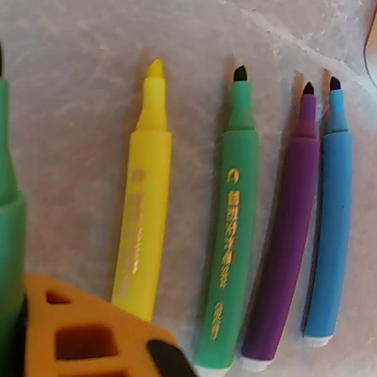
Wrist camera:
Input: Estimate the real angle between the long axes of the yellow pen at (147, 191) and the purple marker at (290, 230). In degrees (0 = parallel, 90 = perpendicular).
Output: 9 deg
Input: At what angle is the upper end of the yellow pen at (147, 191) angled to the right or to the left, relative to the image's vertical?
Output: 5 deg to the right
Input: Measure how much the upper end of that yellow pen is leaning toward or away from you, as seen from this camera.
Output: 5 deg away from me
